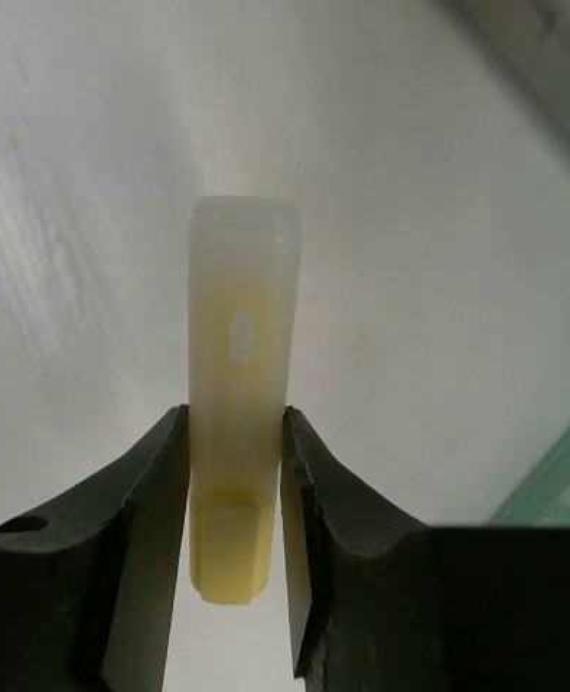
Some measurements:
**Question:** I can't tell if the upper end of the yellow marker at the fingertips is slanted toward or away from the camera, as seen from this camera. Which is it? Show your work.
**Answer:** Ends: upper (240,197); lower (230,603)
Axis, lower to upper (right, down, forward): x=0.05, y=-0.95, z=-0.31
Result: toward

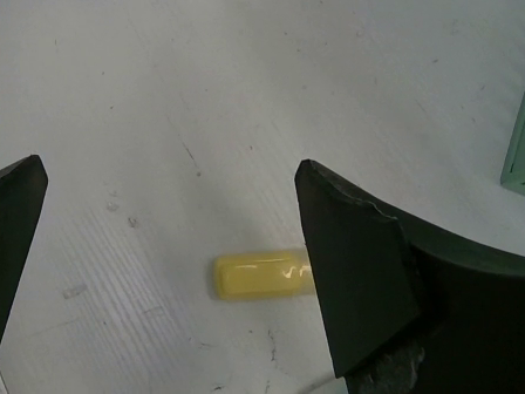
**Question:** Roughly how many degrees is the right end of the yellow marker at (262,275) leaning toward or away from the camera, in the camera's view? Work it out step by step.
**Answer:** Ends: right (311,271); left (214,280)
Axis, left to right (right, down, forward): x=0.99, y=-0.11, z=0.09
Result: away by 4°

